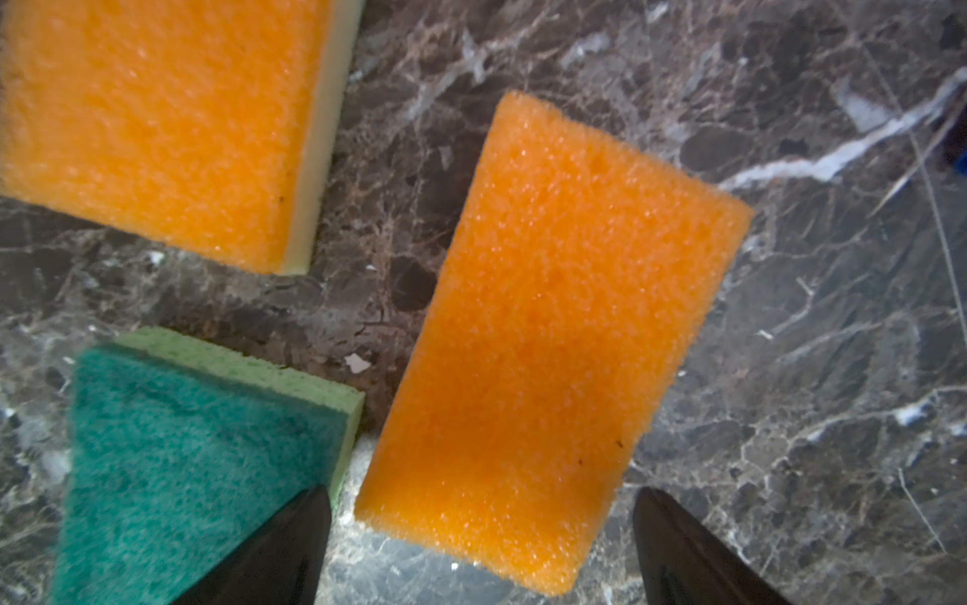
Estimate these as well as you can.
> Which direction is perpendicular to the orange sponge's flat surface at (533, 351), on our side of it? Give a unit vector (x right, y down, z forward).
[0.01, 0.12, -0.99]
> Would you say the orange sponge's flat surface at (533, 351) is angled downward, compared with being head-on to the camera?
yes
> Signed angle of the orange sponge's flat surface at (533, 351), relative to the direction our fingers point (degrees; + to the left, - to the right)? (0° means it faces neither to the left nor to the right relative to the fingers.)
1
